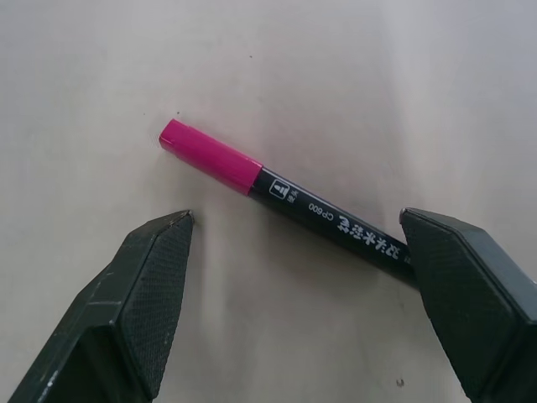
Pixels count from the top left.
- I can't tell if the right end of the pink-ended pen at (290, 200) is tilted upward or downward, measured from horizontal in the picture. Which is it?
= Down
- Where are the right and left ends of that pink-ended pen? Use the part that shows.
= (423, 273) and (163, 130)
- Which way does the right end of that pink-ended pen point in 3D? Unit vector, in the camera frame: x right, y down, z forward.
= x=0.87, y=0.48, z=-0.03
